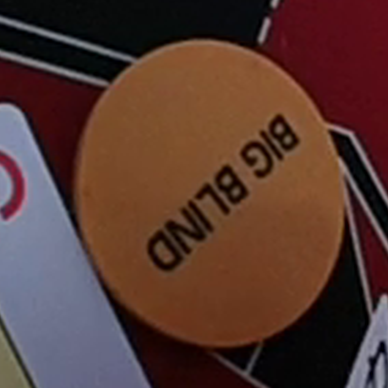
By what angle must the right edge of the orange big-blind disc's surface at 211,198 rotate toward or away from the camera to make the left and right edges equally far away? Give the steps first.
Normal (right, down, forward): x=0.49, y=-0.14, z=-0.86
Result: turn it toward the camera by 31°
